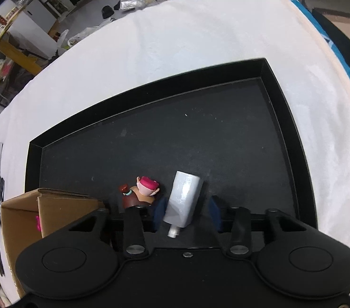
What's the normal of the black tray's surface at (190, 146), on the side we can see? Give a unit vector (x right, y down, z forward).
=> (-0.30, -0.24, -0.93)
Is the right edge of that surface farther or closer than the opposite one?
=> Closer.
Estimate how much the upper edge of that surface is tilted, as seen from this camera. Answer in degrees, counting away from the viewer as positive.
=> 16
